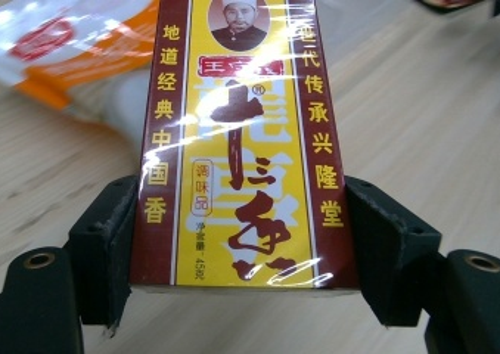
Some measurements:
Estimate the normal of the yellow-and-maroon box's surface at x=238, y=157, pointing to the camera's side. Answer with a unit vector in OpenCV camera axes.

x=0.10, y=-0.41, z=-0.91

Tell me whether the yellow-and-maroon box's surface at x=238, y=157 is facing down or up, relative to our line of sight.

up

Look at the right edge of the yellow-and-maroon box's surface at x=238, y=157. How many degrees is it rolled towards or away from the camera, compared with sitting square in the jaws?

towards by 1 degree

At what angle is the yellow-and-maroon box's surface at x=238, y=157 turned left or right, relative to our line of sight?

right by 4 degrees

